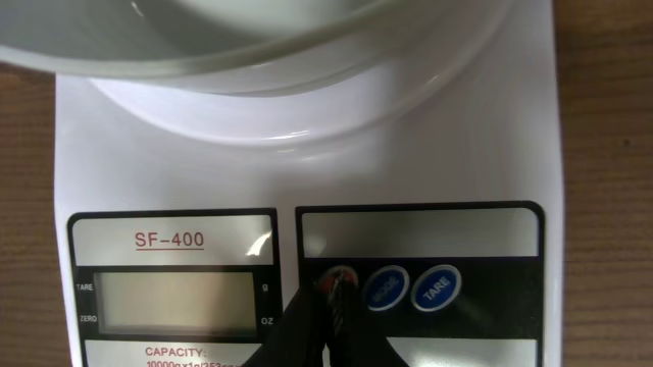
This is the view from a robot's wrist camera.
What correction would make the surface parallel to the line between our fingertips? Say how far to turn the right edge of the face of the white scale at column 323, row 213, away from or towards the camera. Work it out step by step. Normal (right, down, forward): (-0.12, 0.06, -0.99)
Line between the fingertips: (1.00, 0.01, -0.01)
Result: turn it away from the camera by 6 deg
